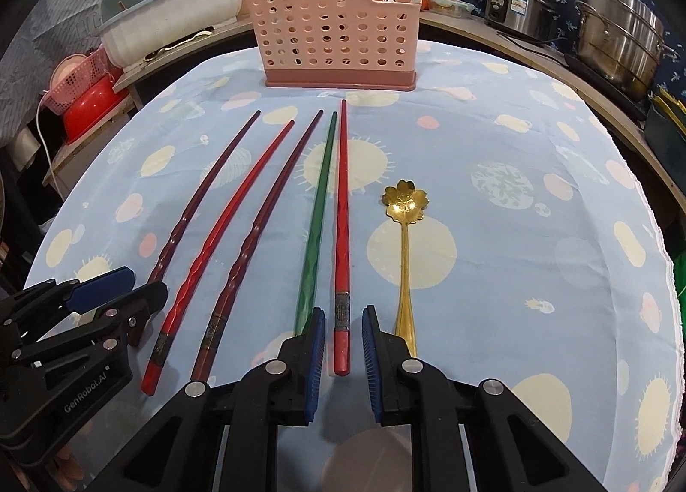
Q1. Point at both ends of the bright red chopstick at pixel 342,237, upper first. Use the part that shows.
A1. 344,99 and 341,375

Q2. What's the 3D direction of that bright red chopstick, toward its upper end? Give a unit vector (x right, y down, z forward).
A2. x=0.01, y=-0.84, z=0.54

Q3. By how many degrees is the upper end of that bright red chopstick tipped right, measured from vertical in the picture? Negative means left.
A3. 1

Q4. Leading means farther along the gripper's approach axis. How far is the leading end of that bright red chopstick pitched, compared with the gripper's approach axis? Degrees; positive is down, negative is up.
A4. -44

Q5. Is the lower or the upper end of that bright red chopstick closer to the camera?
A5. lower

